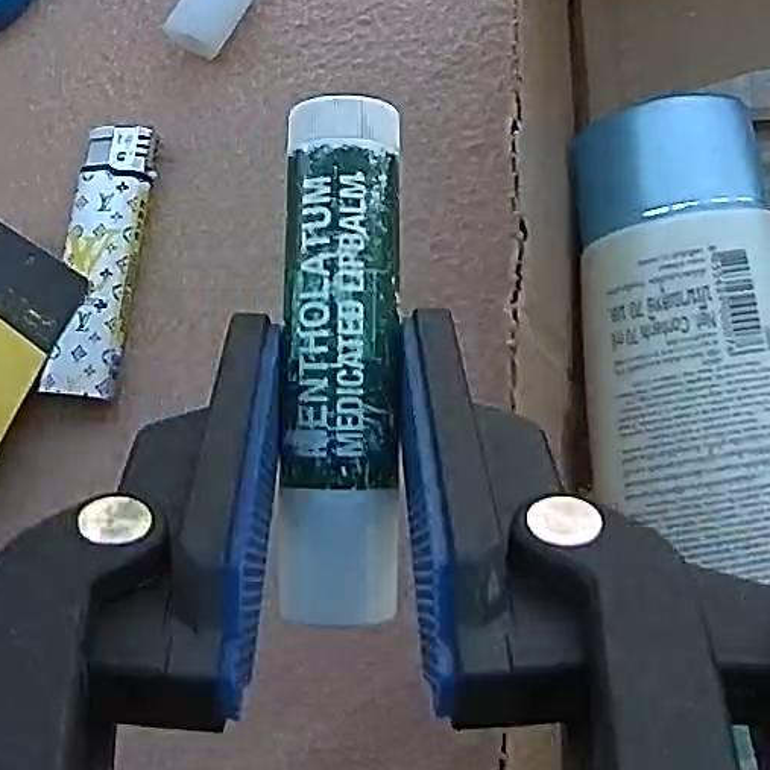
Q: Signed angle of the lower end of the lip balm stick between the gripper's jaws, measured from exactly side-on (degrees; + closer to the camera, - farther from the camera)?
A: 6
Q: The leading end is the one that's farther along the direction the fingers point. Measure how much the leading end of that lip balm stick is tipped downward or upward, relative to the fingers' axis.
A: Up by 54°
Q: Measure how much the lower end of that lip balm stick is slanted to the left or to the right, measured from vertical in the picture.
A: Left by 1°
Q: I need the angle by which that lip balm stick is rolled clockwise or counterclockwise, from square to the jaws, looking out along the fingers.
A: CW by 2°
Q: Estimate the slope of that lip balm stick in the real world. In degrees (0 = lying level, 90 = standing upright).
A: 9°
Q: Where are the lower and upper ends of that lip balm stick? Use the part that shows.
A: (333, 629) and (345, 94)
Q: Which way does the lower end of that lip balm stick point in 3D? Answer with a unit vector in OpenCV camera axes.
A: [-0.01, 1.00, -0.07]
